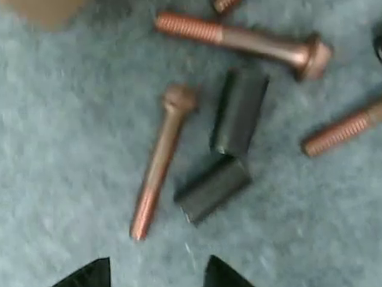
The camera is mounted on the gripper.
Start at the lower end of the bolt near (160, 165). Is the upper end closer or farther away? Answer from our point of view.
Closer.

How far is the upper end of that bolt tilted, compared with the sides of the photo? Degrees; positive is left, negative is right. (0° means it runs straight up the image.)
-18

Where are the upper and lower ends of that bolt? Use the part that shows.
(186, 86) and (135, 239)

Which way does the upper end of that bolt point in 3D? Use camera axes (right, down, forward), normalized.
x=0.32, y=-0.93, z=-0.16

